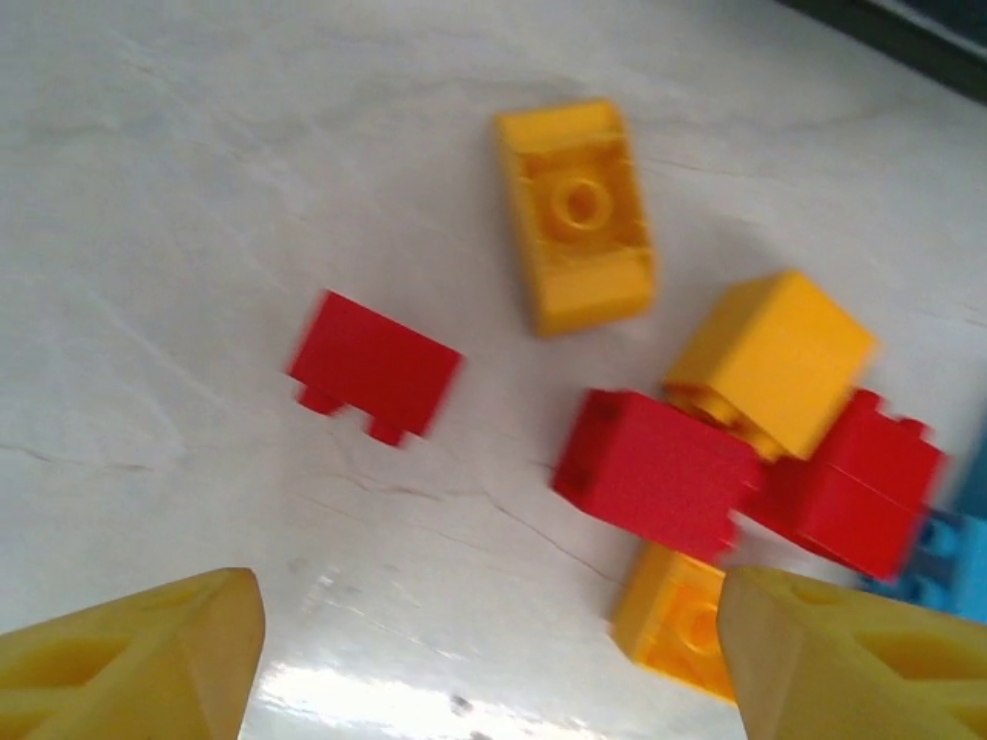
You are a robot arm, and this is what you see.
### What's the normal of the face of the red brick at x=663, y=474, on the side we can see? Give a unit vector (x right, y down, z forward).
x=0.16, y=0.00, z=-0.99

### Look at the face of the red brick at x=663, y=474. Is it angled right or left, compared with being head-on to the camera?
Right.

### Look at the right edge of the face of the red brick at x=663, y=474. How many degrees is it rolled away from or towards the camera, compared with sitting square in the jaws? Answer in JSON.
{"direction": "away", "degrees": 9}

